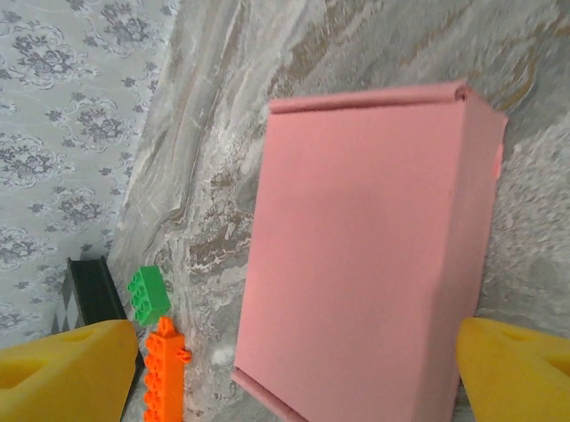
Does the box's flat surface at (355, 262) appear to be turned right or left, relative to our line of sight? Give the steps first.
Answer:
Normal (right, down, forward): (-0.70, -0.05, -0.71)
Result: Left.
